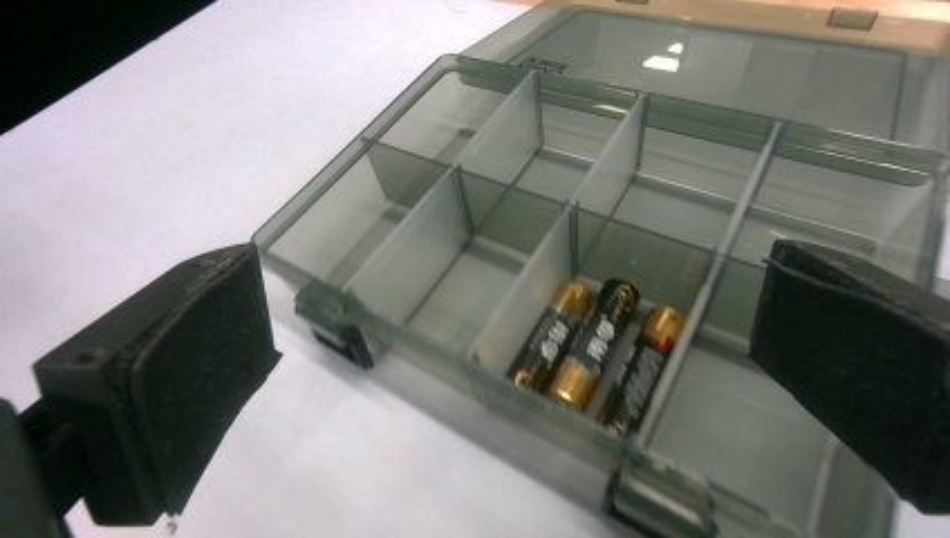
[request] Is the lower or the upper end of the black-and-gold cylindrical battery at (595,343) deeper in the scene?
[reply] Upper.
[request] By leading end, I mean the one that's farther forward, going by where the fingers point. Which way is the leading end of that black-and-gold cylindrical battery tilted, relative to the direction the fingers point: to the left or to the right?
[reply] Right.
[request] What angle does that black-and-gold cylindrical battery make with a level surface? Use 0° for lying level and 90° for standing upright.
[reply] 2 degrees.
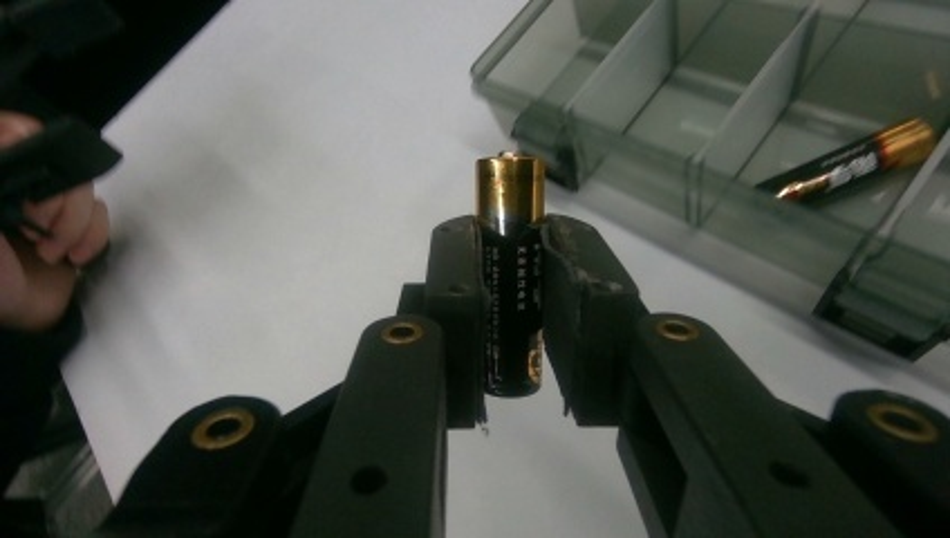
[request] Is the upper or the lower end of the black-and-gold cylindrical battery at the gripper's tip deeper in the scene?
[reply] Lower.
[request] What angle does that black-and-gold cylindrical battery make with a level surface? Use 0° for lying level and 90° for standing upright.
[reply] 34 degrees.
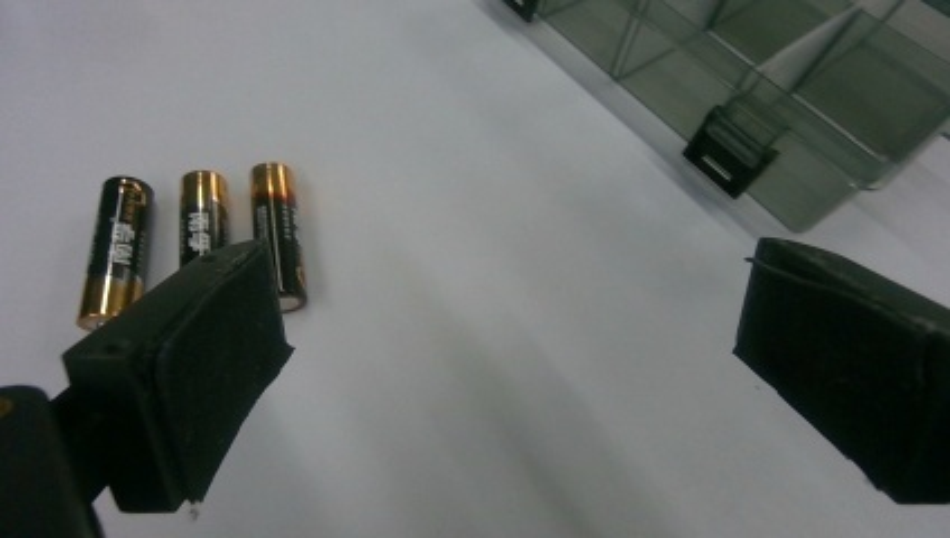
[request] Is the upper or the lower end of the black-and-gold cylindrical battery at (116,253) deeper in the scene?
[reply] Upper.
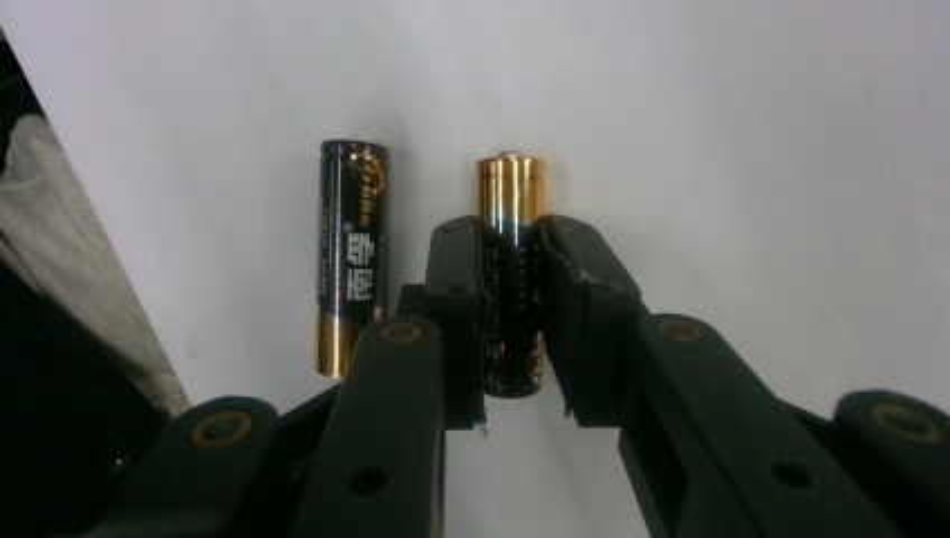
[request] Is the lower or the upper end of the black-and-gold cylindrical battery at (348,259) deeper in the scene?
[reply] Lower.
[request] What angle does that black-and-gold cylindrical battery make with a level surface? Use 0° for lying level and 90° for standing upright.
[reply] 1 degree.
